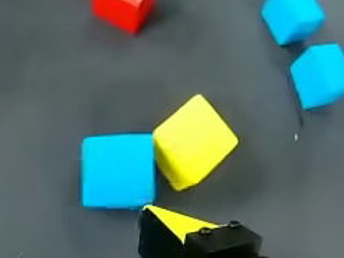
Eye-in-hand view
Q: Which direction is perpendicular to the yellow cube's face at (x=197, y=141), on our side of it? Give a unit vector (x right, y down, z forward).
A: [0.21, -0.25, -0.94]
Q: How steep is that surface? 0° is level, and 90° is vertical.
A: 1 degree
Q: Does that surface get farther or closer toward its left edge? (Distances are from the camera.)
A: closer
